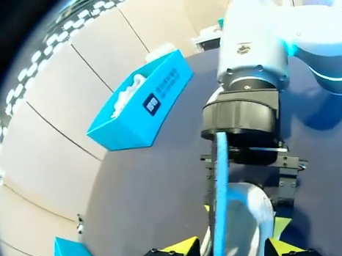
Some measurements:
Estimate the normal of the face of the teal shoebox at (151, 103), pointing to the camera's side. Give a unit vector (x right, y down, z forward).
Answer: [0.74, -0.08, -0.67]
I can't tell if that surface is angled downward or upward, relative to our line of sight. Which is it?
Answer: Up
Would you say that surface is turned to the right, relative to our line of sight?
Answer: Yes
